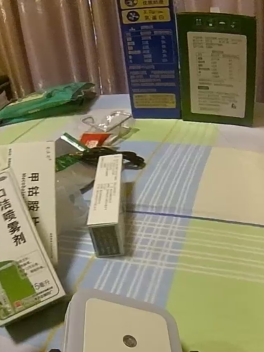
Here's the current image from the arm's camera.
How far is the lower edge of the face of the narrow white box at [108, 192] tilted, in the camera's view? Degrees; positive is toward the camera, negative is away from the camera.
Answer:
56
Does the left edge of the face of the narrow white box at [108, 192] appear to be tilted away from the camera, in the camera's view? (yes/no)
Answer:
yes
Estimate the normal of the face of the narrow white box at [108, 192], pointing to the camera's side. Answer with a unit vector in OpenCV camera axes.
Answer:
(-0.10, -0.85, -0.51)
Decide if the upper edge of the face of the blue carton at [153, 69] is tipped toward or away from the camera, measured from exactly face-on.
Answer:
toward the camera
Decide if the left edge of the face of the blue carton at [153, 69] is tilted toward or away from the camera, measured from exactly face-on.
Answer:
away from the camera
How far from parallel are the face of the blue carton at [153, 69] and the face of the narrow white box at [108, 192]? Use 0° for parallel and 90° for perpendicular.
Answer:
89°
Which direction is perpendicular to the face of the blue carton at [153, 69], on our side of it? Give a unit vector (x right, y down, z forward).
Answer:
(-0.24, 0.50, -0.83)
